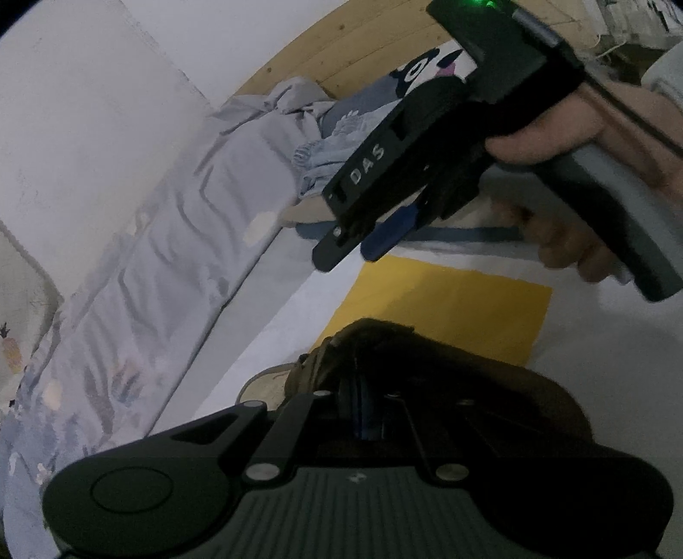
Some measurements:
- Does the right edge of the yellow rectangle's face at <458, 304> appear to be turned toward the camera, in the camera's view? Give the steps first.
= Normal (right, down, forward): [-0.61, -0.58, -0.54]
Result: yep
